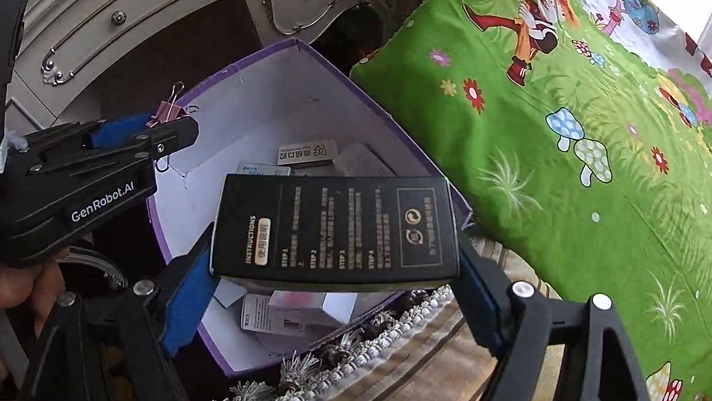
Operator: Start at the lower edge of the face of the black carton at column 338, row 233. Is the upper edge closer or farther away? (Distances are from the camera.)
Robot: Farther away
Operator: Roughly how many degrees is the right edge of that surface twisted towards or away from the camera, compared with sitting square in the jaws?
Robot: 4 deg towards the camera
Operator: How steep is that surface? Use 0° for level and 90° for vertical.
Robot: 2 deg
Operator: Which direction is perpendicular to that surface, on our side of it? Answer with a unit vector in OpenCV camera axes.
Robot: x=-0.01, y=-0.37, z=-0.93
